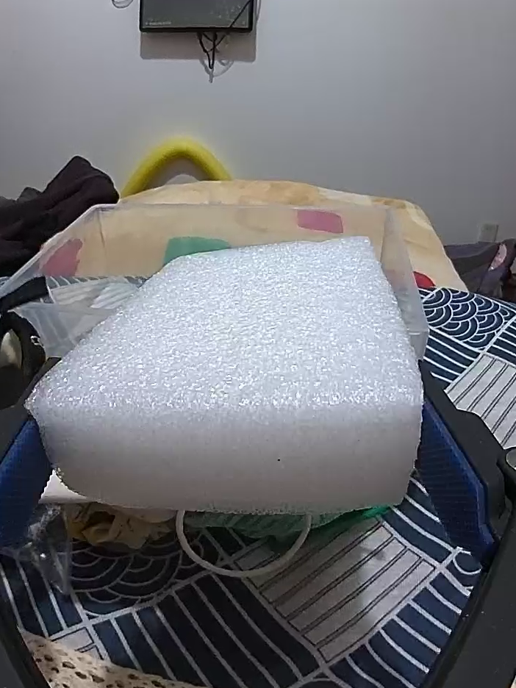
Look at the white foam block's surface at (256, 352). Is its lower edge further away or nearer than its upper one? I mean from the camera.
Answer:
Nearer.
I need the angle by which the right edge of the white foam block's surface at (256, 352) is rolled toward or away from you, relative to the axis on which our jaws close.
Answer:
7° toward.
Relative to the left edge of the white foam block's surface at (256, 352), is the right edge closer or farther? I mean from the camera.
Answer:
Closer.
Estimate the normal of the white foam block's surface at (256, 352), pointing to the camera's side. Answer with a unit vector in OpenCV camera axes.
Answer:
[-0.09, -0.86, -0.50]
